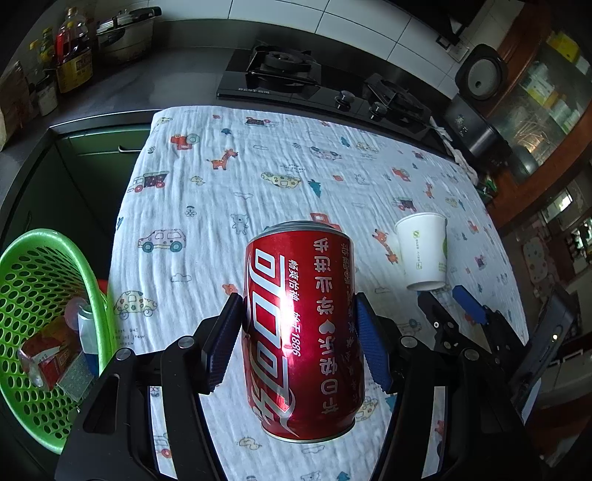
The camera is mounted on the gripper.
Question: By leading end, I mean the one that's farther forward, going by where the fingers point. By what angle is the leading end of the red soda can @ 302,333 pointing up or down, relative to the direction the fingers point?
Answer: 54 deg up.

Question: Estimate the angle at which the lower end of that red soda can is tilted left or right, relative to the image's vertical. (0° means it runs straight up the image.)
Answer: 2 deg right.

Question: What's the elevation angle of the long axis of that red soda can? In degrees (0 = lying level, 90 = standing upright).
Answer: 9 deg.

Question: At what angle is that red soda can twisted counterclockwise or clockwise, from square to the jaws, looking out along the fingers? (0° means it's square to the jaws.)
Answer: 2 deg counterclockwise.

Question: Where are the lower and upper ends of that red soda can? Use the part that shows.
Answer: 305,443 and 298,221

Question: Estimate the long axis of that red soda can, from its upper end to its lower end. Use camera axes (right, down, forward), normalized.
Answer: x=0.03, y=0.94, z=-0.35

